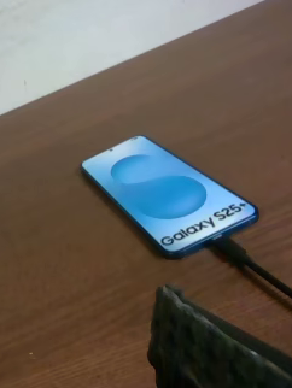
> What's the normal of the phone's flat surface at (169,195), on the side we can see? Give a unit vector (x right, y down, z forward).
x=-0.16, y=-0.75, z=-0.64
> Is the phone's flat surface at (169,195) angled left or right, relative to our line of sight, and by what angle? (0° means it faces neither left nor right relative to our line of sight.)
left by 11 degrees
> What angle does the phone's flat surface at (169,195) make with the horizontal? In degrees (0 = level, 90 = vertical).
2 degrees
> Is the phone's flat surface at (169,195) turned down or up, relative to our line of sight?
up
